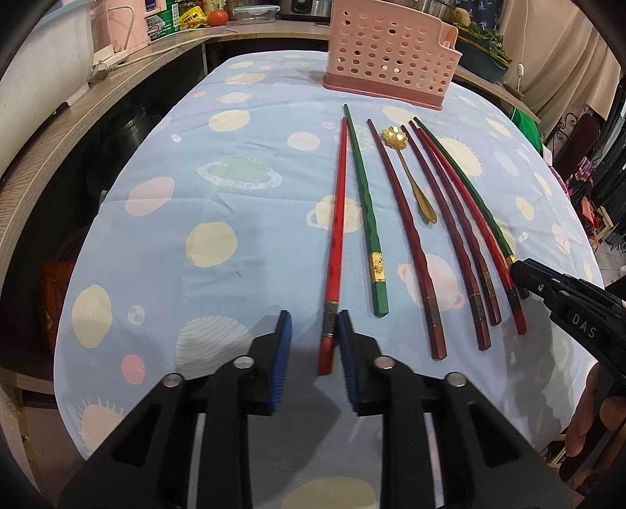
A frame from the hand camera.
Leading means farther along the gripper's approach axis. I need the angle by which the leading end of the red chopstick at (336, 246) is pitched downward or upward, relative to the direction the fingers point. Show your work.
Ends: upper (344, 116); lower (323, 375)
Axis, lower to upper (right, down, forward): x=0.12, y=-0.87, z=0.48
Fingers: x=-0.01, y=-0.27, z=0.96
Result: 45 deg up
